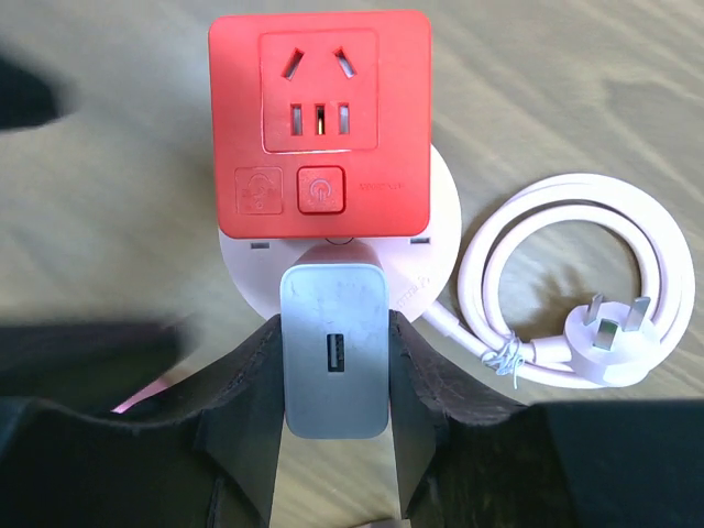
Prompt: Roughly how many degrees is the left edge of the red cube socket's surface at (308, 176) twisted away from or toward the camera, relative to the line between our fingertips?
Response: 0 deg

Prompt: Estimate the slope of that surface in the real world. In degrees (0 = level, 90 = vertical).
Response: 1 deg

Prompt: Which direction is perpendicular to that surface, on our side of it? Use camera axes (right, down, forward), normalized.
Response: x=-0.02, y=0.14, z=-0.99

